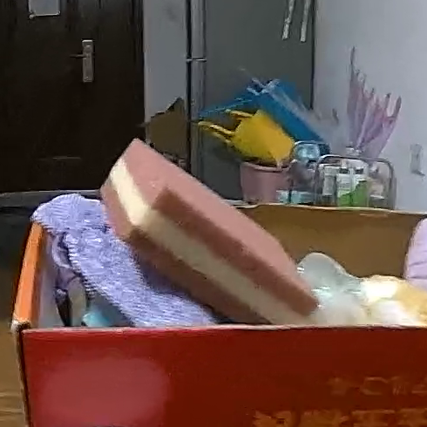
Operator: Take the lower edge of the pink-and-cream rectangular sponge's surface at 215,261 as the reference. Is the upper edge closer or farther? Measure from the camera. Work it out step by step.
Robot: Normal (right, down, forward): (0.26, 0.36, -0.90)
Result: closer
